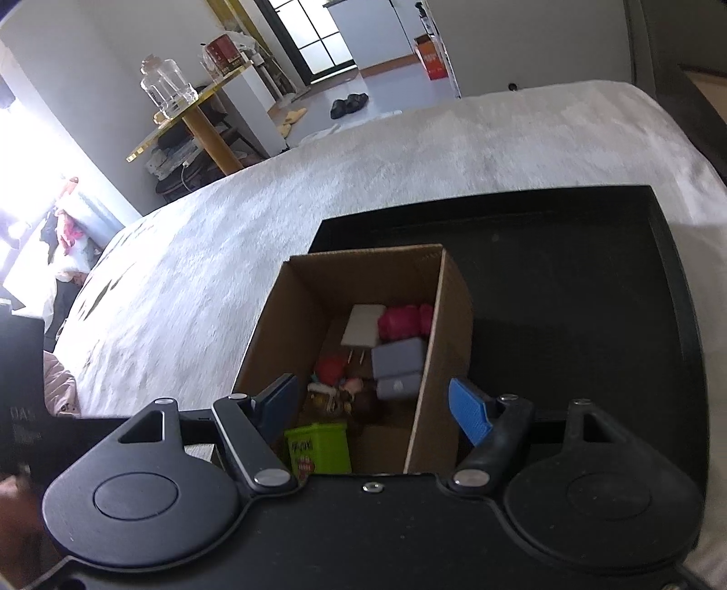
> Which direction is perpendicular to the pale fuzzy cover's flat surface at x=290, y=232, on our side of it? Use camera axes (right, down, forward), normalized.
x=-0.41, y=-0.58, z=-0.71
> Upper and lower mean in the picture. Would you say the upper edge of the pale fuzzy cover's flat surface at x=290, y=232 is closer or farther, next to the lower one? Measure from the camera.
farther
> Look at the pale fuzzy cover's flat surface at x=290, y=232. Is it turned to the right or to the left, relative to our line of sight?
to the left
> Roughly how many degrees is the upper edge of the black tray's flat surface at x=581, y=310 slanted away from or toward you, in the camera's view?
31° away from me
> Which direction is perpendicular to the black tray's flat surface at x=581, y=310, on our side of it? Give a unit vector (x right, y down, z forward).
x=-0.41, y=-0.54, z=-0.74
